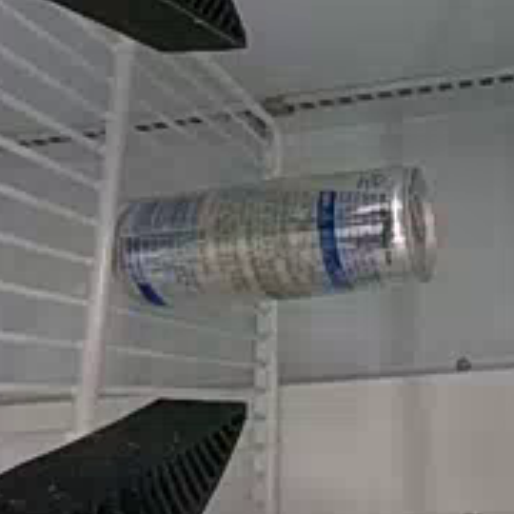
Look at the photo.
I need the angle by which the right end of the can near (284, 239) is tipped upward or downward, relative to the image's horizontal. Up by 7°
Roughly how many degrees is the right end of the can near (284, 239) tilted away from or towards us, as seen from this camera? Towards by 24°
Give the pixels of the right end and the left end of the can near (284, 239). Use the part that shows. (434, 222) and (113, 260)
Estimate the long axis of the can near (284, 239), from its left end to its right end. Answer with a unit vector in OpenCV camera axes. x=0.90, y=-0.10, z=-0.43
